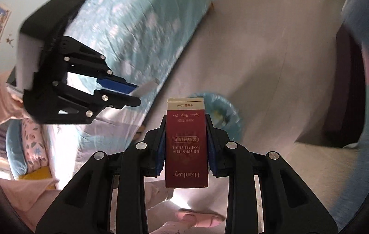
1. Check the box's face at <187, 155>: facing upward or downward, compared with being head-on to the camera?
upward
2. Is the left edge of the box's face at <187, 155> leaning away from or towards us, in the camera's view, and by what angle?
away from us by 3 degrees
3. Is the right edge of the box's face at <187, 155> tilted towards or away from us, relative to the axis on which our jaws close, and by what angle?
towards us by 3 degrees
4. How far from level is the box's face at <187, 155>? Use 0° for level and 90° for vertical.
24 degrees
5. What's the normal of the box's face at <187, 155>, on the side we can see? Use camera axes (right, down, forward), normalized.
[-0.07, -0.41, -0.91]
